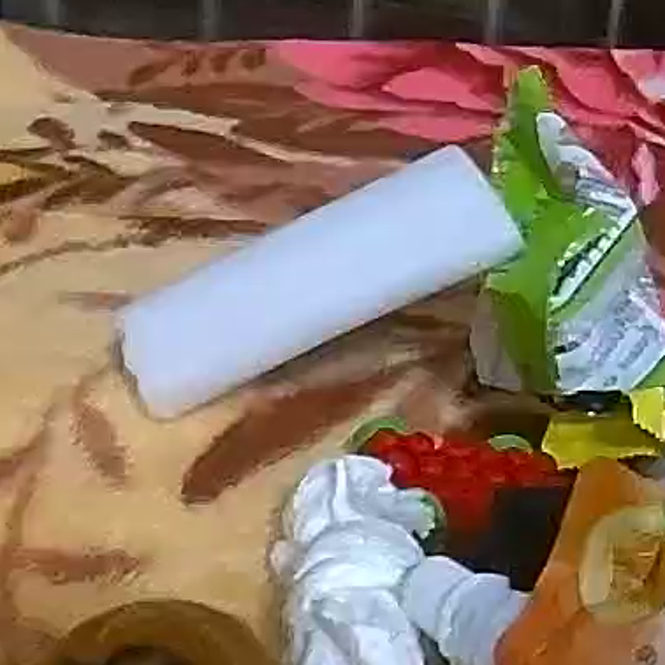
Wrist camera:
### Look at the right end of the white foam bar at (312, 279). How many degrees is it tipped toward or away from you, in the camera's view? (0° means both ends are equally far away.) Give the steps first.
Ends: right (498, 193); left (125, 371)
Axis, left to right (right, down, forward): x=0.90, y=-0.44, z=0.05
Result: 3° away.

